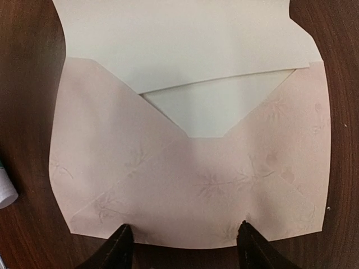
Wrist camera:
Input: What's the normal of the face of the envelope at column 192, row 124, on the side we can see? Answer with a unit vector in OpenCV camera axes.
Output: (-0.02, -0.01, -1.00)
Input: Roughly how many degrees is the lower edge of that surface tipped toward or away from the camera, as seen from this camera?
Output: 4° toward
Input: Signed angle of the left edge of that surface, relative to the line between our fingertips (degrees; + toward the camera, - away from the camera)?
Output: 0
